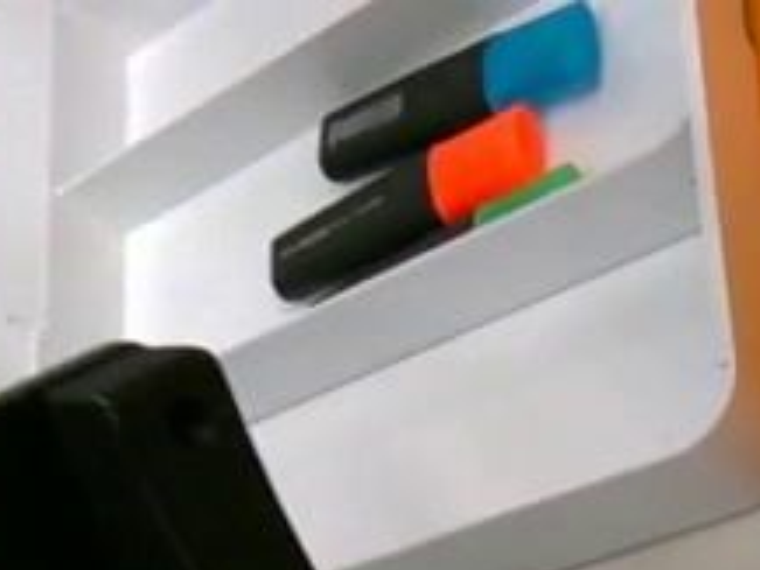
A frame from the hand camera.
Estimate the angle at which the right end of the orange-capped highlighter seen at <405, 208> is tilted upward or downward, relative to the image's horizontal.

Up by 29°.

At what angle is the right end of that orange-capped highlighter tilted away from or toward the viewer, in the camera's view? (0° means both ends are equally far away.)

Toward by 32°.

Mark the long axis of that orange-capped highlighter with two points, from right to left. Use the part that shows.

<543, 133> and <271, 282>

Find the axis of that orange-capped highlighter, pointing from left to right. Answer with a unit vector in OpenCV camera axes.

x=0.74, y=-0.37, z=-0.56

